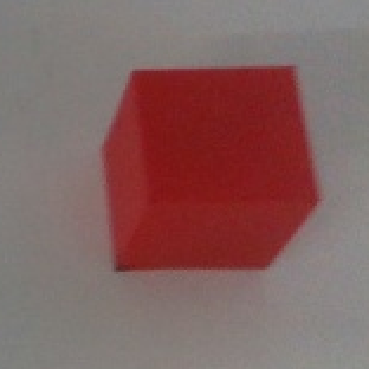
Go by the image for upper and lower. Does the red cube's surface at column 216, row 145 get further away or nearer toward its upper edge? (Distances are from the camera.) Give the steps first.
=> Normal (right, down, forward): x=0.23, y=-0.43, z=-0.87
Result: Further away
